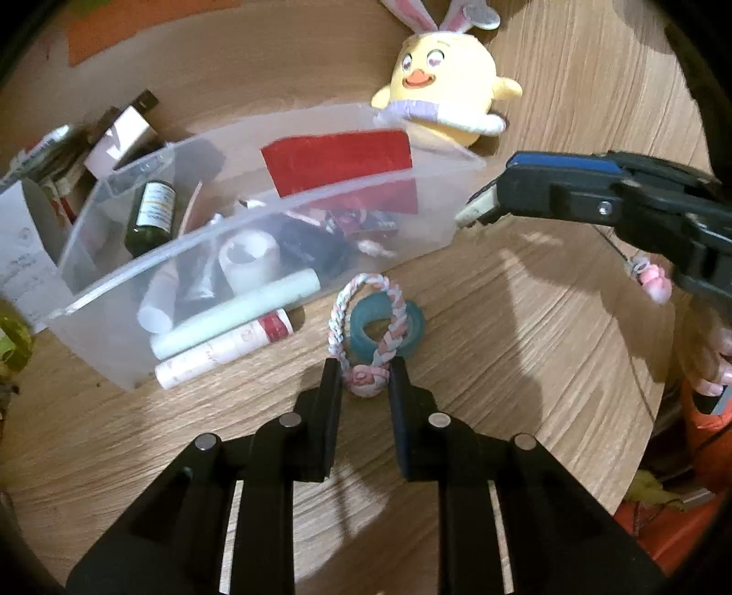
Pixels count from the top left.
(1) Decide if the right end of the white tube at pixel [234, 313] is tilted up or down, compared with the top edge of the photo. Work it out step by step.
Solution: Ends: right [318, 277]; left [152, 351]
Result: up
